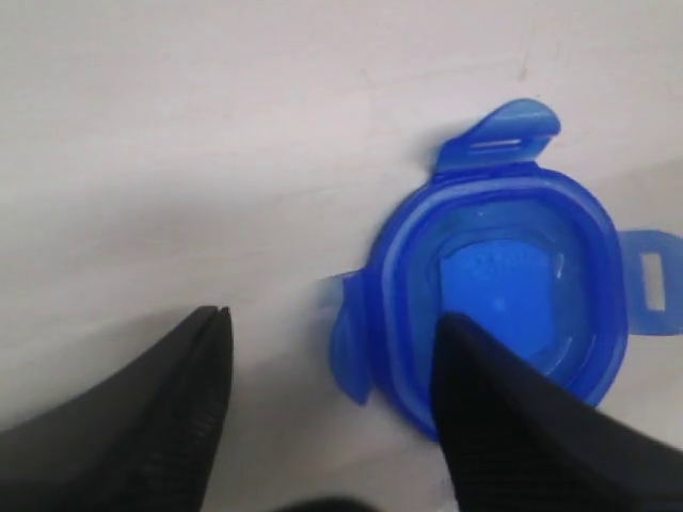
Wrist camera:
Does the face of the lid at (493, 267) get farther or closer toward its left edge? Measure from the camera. Closer.
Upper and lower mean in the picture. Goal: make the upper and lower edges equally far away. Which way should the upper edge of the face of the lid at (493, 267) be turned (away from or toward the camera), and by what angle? Turn it away from the camera by 5 degrees.
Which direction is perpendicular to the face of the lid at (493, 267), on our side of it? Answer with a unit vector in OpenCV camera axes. (0.27, 0.06, -0.96)
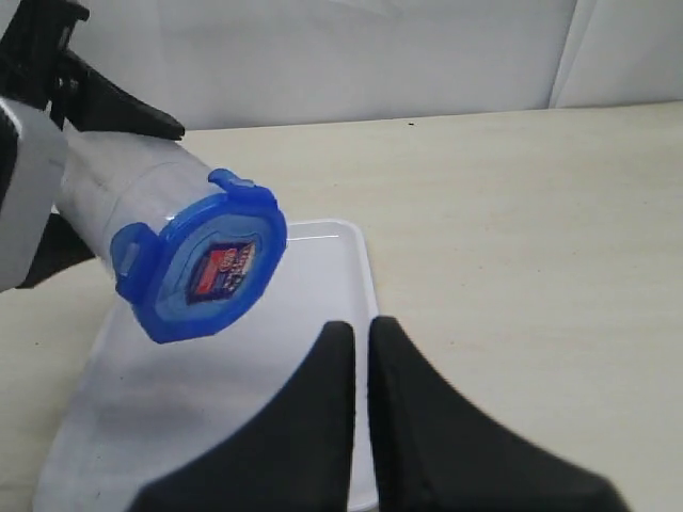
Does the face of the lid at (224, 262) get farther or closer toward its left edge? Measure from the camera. Closer.
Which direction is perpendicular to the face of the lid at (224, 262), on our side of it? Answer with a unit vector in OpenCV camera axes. (0.62, 0.55, -0.56)
